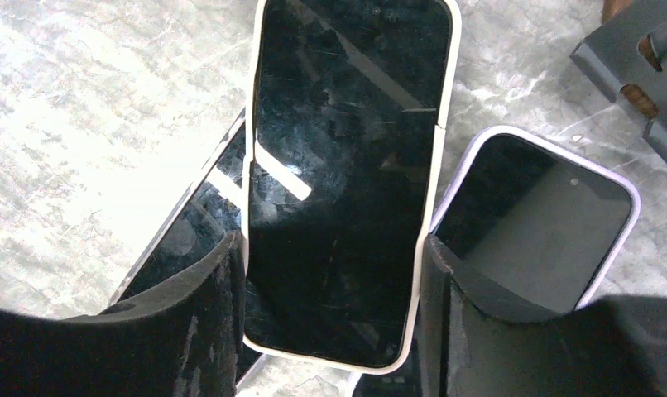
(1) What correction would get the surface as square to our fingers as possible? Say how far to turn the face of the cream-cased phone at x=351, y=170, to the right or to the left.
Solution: turn it right by 7°
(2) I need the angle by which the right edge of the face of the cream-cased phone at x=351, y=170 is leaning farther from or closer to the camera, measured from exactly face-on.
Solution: closer by 6°
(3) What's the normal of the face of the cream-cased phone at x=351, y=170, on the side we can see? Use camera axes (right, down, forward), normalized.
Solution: [-0.16, 0.18, -0.97]
